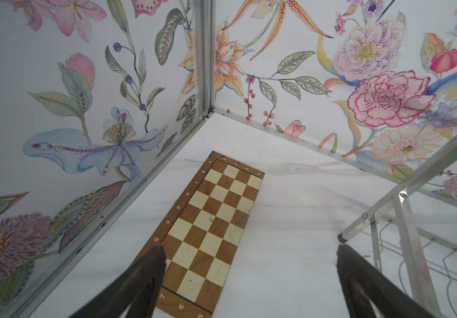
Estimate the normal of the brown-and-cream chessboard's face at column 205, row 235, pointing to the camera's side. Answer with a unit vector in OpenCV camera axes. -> x=0.09, y=-0.65, z=-0.75
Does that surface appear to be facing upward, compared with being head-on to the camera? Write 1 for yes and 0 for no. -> 1
